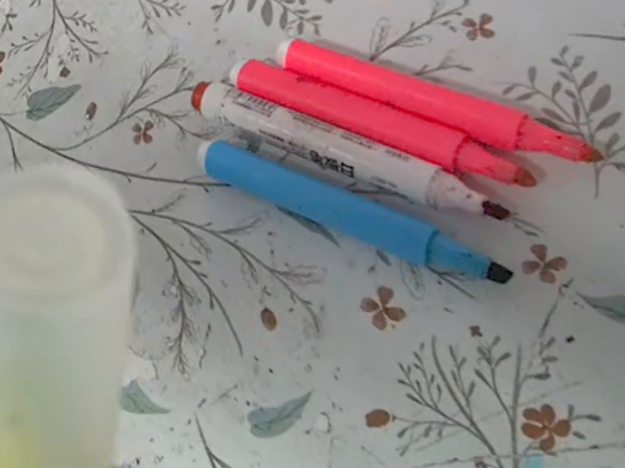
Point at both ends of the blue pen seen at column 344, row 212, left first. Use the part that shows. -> column 201, row 153 and column 510, row 280
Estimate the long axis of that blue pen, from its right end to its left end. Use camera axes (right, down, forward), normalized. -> x=-0.87, y=-0.35, z=0.34
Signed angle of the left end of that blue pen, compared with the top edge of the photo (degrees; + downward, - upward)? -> -22
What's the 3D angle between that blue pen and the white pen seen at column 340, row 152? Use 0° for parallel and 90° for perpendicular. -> 1°
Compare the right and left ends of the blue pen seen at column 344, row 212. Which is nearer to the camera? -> right
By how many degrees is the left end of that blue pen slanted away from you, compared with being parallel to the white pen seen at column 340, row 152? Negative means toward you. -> 0
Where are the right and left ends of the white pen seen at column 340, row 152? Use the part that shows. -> column 509, row 216 and column 192, row 96
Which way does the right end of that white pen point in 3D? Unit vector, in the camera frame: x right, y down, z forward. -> x=0.87, y=0.36, z=-0.34
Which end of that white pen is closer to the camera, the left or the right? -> right
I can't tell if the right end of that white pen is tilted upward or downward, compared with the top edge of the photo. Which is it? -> down
